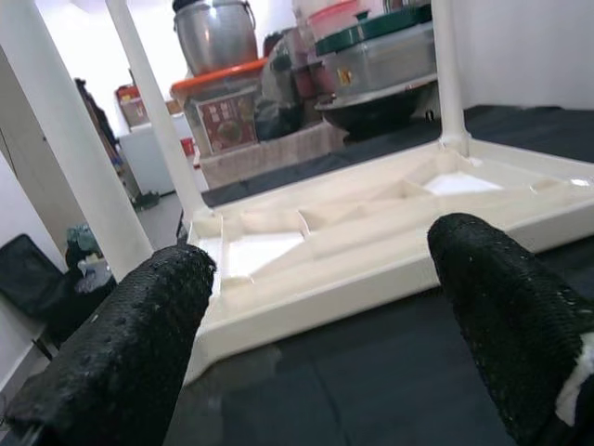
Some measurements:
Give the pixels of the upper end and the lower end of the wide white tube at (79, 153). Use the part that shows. (3, 0) and (136, 272)
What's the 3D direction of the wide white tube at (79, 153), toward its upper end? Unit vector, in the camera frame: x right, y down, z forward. (-0.24, -0.89, -0.38)
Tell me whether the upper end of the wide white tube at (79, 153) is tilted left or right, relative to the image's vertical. left
